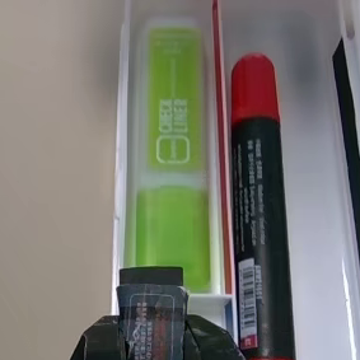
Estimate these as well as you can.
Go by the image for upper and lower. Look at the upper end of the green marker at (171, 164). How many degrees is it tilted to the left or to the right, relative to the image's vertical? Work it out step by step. Ends: upper (172, 18); lower (170, 292)
Result: 0 deg
